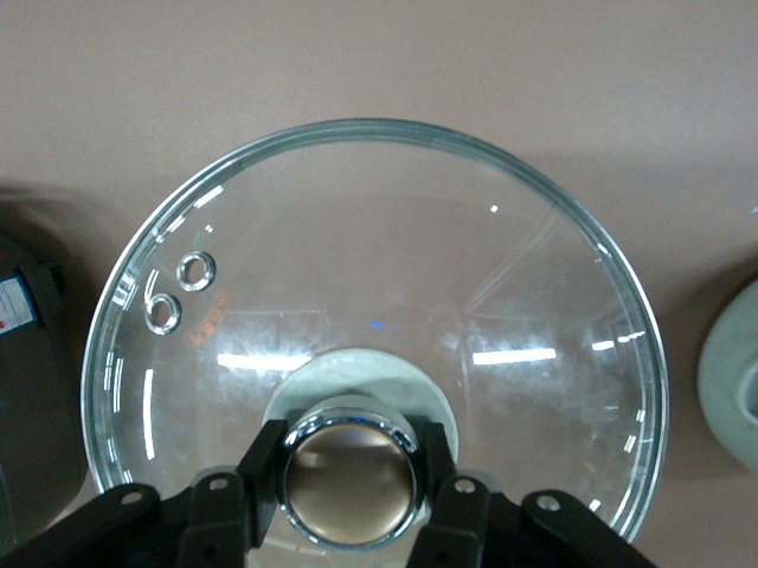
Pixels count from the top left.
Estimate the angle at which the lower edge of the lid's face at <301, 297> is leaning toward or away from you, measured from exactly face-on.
away by 9 degrees
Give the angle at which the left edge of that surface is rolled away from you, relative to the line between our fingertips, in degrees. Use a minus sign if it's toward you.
-1
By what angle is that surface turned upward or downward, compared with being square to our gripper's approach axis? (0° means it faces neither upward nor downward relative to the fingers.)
down by 2 degrees
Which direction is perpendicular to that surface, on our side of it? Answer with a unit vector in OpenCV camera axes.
x=0.01, y=0.12, z=-0.99
